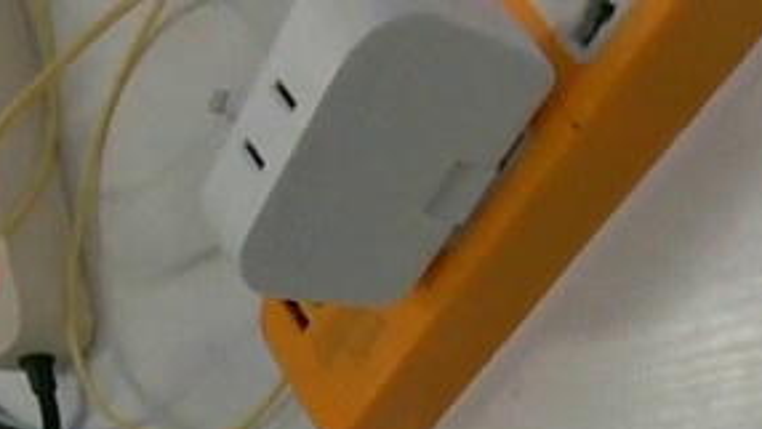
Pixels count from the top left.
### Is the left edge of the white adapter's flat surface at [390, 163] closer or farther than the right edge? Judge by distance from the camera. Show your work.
Normal (right, down, forward): [0.42, 0.63, -0.65]
Result: closer

